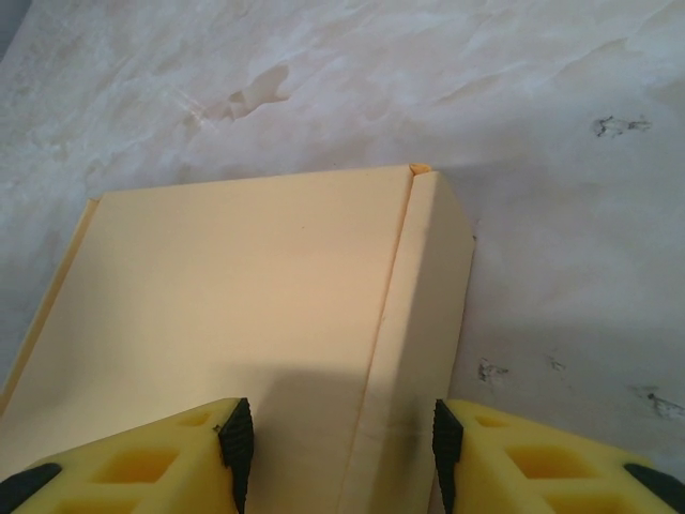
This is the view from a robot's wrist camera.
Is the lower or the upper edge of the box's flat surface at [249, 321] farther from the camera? the upper edge
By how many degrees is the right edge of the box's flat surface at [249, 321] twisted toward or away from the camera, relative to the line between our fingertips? toward the camera by 28°
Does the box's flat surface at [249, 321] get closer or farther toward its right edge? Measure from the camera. closer
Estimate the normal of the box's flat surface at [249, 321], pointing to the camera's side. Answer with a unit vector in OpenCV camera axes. x=-0.47, y=-0.36, z=-0.81
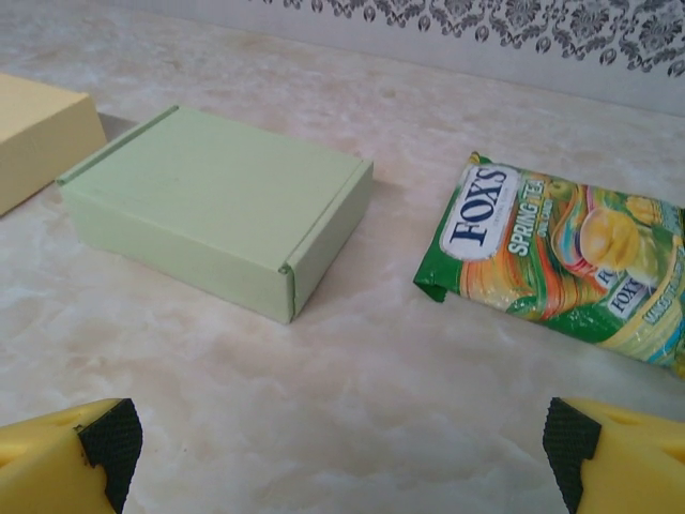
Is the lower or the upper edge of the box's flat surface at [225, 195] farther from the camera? the upper edge
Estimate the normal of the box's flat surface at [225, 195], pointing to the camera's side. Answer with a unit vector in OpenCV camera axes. x=0.03, y=-0.67, z=-0.74
